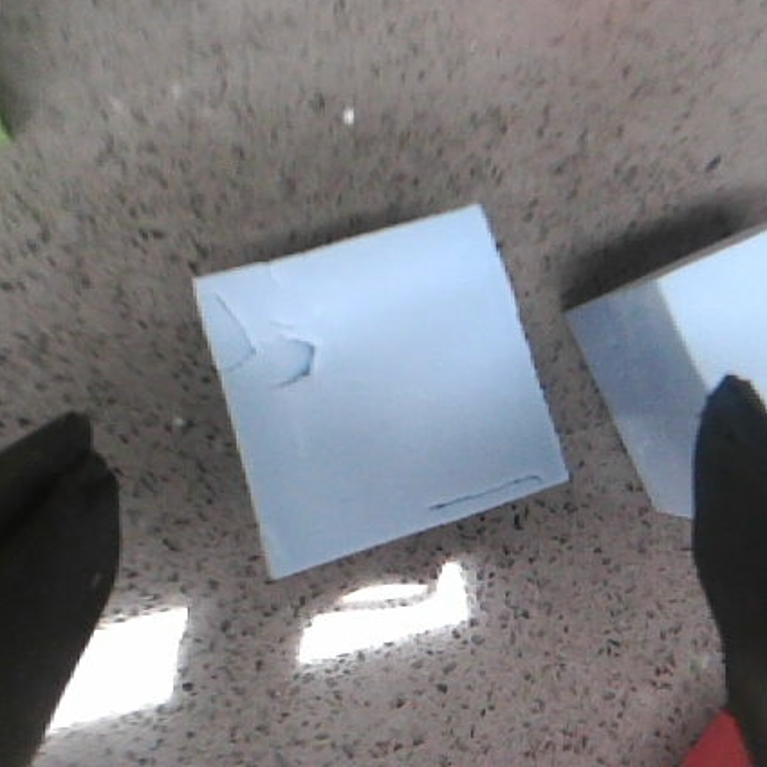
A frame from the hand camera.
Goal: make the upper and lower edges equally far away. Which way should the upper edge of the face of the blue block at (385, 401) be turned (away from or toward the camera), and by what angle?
Turn it toward the camera by 4 degrees
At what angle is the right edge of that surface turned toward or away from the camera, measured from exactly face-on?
Away by 8 degrees
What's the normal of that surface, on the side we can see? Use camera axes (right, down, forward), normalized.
(0.14, -0.08, -0.99)
